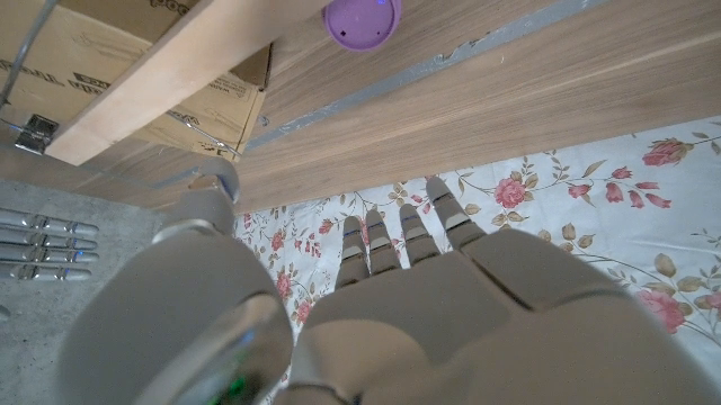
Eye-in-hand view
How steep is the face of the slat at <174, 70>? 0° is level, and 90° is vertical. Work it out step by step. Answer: Normal (right, down, forward): [-0.08, 0.92, -0.39]
Up: [0.00, 0.96, -0.29]
Result: 8 degrees.
